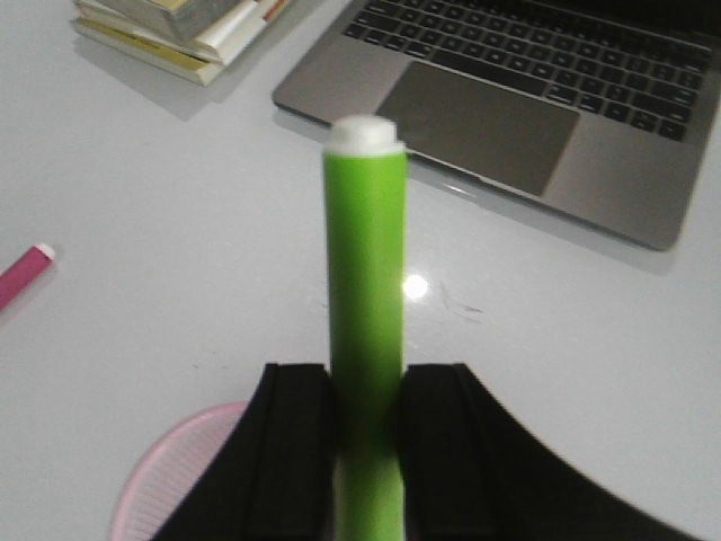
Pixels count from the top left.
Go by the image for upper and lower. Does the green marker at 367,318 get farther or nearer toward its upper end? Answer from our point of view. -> nearer
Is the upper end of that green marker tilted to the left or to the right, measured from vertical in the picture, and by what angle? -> left by 1°
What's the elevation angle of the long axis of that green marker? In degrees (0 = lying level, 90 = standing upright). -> 52°
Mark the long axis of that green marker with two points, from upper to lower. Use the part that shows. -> 363,116 and 371,540
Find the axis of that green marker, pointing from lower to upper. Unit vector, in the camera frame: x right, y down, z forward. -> x=-0.02, y=-0.92, z=-0.40
